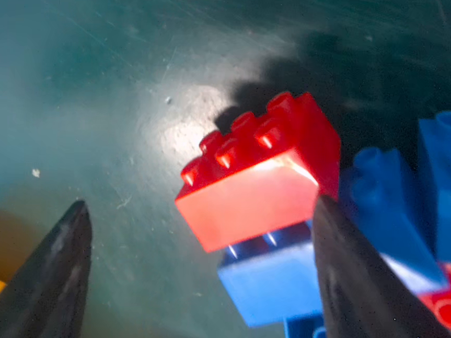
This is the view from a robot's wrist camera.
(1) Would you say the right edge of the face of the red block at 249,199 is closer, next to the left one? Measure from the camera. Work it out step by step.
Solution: Normal (right, down, forward): x=-0.31, y=0.59, z=-0.75
Result: Yes
